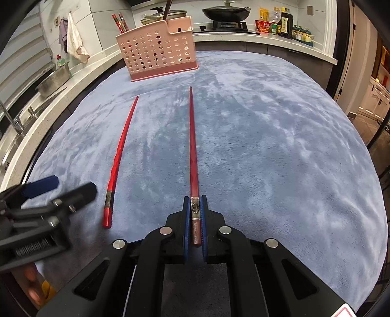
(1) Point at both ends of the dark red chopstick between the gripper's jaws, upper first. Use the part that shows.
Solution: (x=190, y=86) and (x=197, y=246)
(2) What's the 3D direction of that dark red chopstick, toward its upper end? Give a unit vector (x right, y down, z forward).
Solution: x=-0.04, y=-0.78, z=0.63
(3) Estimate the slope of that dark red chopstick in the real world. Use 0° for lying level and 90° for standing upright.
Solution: 2 degrees
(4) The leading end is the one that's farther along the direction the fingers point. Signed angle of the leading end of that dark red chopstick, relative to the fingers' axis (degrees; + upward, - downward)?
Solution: 38
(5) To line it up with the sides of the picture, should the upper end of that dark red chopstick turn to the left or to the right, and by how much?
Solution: Turn it right by 2 degrees
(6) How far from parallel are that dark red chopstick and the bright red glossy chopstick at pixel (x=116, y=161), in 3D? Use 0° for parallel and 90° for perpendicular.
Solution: 5 degrees
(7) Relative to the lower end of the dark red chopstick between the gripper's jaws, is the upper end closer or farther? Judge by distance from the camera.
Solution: Farther
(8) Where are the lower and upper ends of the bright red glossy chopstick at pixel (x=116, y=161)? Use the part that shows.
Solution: (x=106, y=228) and (x=137, y=96)
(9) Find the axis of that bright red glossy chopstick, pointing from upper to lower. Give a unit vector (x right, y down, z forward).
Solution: x=0.12, y=0.77, z=-0.62
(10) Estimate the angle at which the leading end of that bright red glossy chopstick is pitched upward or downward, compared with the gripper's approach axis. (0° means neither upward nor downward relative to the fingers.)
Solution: Up by 38 degrees
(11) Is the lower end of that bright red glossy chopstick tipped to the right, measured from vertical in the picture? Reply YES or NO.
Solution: NO
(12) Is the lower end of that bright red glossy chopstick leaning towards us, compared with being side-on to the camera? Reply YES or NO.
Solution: YES
